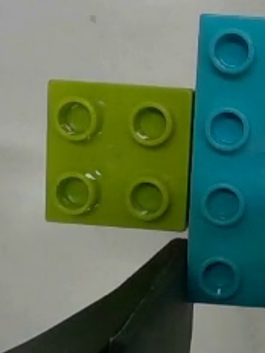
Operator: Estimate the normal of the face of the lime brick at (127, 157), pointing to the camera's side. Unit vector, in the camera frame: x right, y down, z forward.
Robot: x=-0.29, y=0.13, z=-0.95
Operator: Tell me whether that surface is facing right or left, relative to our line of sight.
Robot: Left
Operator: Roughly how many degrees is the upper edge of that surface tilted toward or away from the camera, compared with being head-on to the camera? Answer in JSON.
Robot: {"direction": "toward", "degrees": 6}
